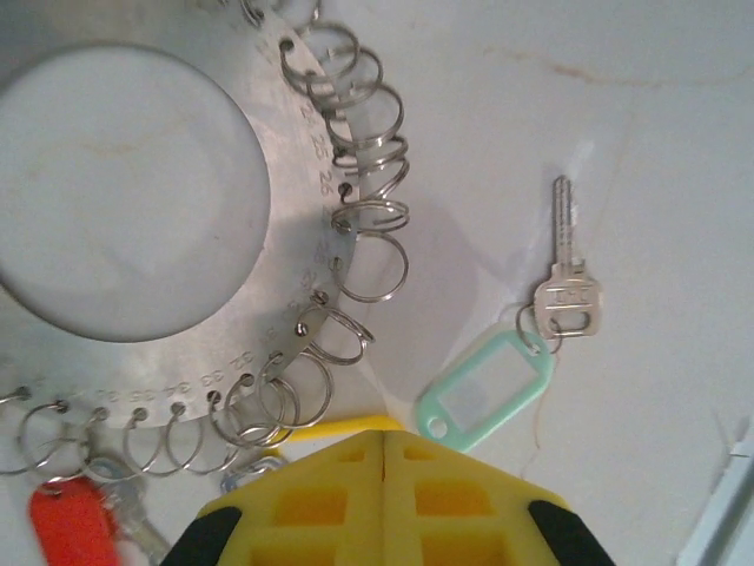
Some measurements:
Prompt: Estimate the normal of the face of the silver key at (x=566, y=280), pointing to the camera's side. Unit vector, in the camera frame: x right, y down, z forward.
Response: (0.14, 0.07, -0.99)

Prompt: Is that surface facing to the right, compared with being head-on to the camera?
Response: Yep.

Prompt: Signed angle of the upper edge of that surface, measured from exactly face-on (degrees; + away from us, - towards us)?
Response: -5

